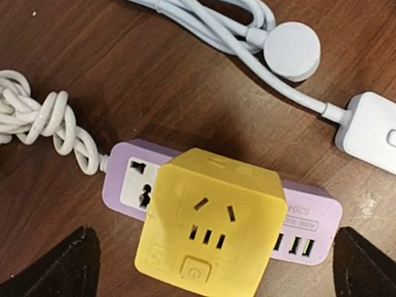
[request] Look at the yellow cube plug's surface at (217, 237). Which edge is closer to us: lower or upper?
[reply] Upper.
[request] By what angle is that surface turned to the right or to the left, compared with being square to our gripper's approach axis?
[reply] 9° left.
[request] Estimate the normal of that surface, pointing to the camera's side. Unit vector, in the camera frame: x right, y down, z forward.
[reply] x=-0.20, y=0.10, z=-0.98
